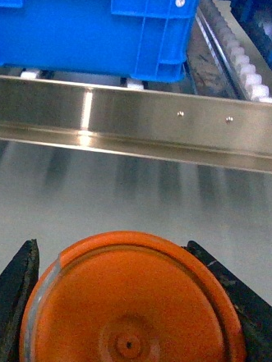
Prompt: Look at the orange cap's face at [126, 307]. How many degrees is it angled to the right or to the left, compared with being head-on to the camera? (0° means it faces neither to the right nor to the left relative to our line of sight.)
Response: to the right by 8°

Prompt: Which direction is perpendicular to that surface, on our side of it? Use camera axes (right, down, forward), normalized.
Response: (0.16, -0.38, -0.91)

